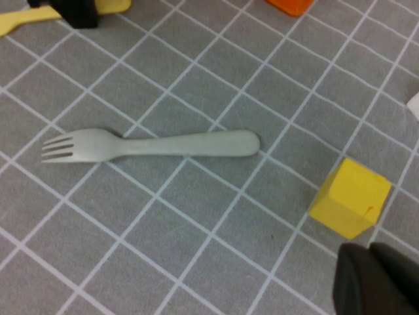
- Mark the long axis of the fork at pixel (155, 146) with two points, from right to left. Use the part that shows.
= (259, 144) and (41, 149)
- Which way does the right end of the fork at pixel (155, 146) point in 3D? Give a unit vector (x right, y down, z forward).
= (0.97, -0.03, 0.22)
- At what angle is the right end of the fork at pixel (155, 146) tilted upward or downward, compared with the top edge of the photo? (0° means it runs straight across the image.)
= Up by 1 deg
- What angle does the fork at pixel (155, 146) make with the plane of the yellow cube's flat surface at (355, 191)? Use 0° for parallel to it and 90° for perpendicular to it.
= 1 deg
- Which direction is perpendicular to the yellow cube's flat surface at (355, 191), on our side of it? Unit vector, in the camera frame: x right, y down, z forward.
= (0.16, -0.44, -0.88)
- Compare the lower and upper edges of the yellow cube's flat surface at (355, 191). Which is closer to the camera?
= Lower
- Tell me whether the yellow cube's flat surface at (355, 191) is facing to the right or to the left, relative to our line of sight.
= Right
